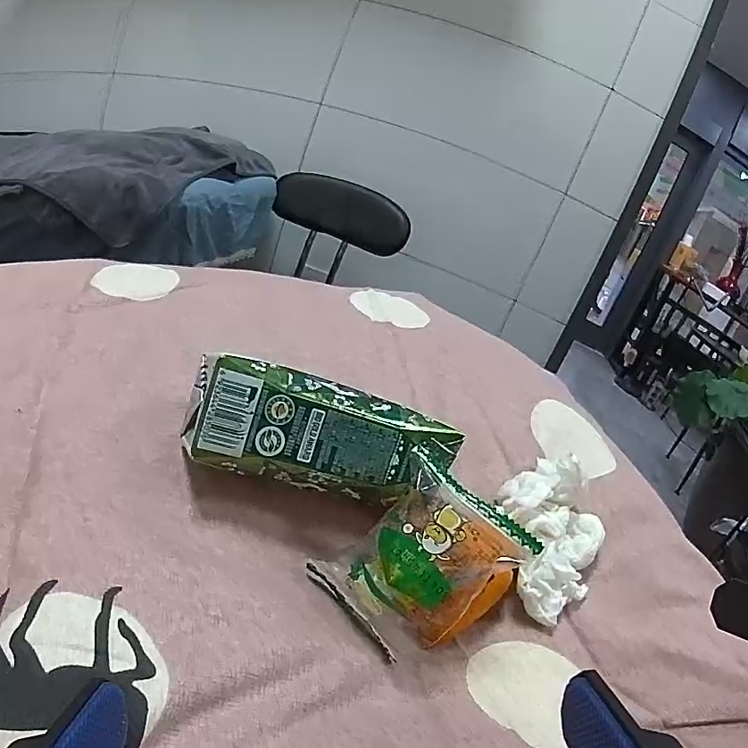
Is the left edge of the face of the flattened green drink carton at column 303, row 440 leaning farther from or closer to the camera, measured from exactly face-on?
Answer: closer
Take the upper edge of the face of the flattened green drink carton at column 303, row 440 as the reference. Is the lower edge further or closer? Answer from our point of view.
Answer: further
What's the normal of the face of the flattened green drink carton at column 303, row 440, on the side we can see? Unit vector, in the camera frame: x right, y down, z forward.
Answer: (0.40, 0.08, -0.91)
